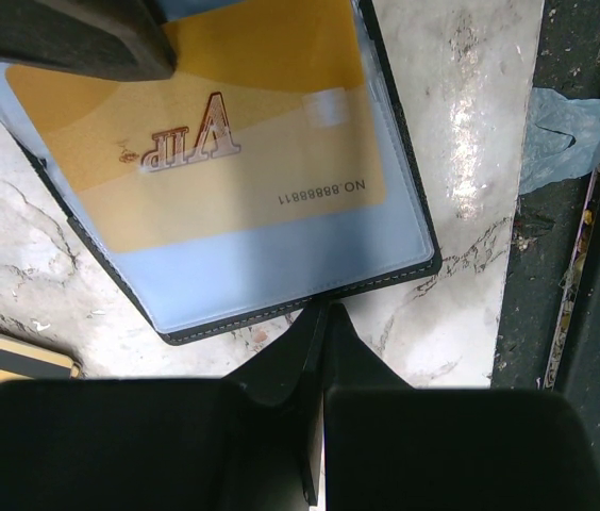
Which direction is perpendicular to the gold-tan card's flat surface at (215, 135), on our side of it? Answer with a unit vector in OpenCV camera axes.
[-0.08, 0.55, -0.83]
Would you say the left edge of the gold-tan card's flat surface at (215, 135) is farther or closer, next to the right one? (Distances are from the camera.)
Farther.
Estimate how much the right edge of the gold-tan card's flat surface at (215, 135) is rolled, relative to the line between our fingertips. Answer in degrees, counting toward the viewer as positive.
0
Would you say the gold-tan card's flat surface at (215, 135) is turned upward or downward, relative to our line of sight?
Downward.
